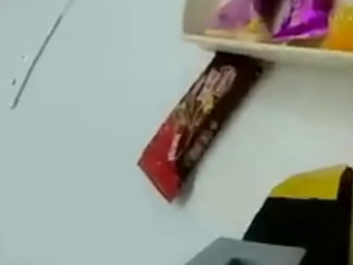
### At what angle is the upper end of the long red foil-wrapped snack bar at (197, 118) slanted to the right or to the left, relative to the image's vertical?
right by 34 degrees

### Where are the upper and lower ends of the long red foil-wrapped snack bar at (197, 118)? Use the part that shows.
(246, 50) and (153, 188)

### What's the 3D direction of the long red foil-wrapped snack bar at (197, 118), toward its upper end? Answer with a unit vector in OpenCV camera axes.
x=0.59, y=-0.80, z=-0.03

